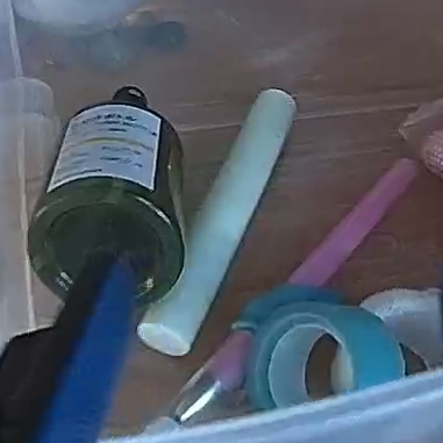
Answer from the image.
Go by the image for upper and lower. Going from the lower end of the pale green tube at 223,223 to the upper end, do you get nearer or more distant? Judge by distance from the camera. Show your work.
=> Ends: upper 281,90; lower 165,356
Axis, lower to upper (right, down, forward): [0.33, -0.74, 0.59]
Result: more distant
